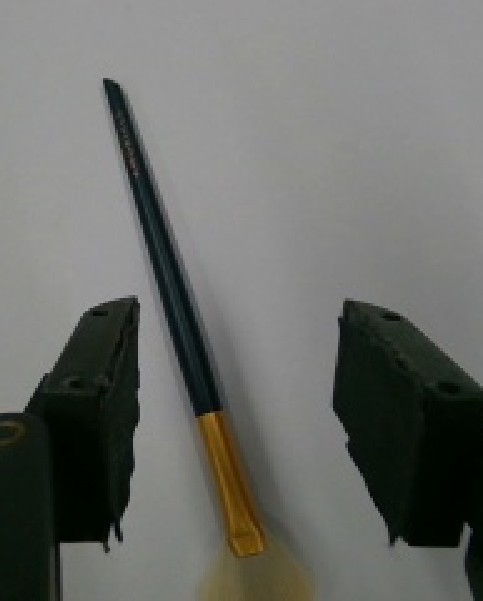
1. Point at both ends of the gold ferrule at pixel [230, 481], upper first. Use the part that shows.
[211, 413] and [250, 555]
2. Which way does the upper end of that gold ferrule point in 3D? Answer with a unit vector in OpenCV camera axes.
(-0.29, -0.93, 0.24)
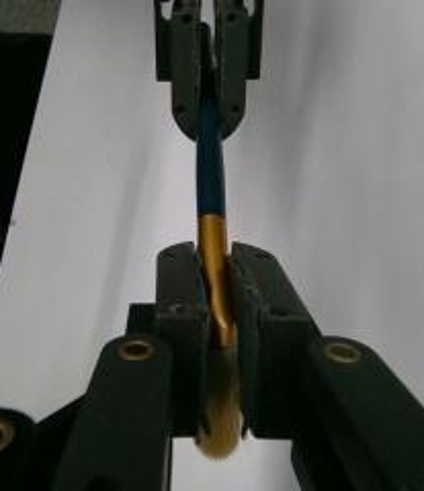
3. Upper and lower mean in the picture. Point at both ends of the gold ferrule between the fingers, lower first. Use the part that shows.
[226, 346] and [208, 215]
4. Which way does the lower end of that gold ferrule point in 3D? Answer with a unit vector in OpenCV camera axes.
(0.11, 0.85, -0.52)
